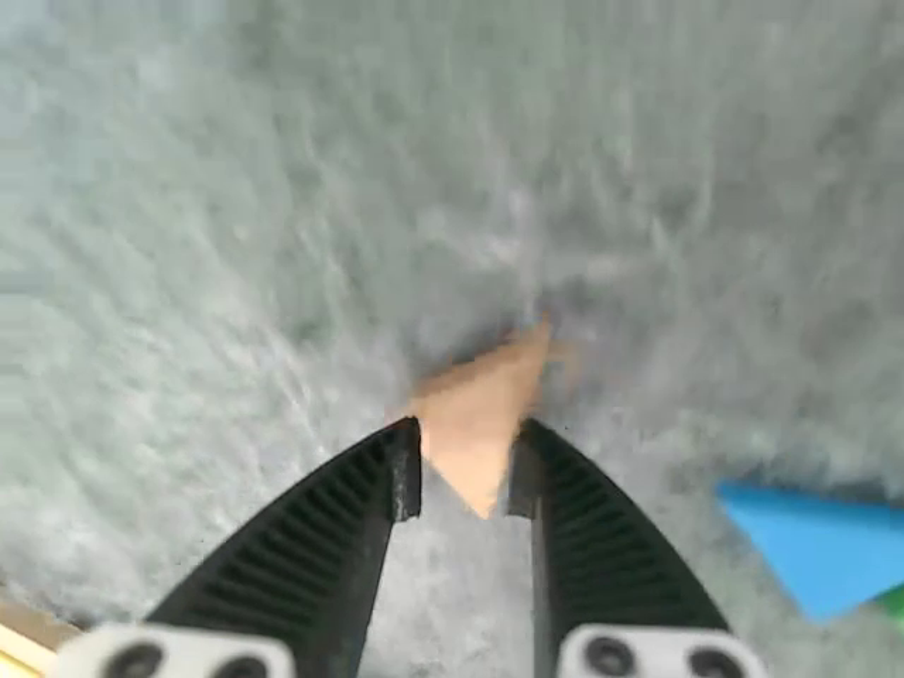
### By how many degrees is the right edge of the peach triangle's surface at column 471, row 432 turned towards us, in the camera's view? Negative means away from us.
6

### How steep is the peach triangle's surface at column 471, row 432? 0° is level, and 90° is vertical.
4 deg

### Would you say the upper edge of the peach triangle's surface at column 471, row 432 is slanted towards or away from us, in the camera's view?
Towards

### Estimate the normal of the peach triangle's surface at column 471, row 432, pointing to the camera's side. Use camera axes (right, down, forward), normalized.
(-0.12, 0.42, -0.90)

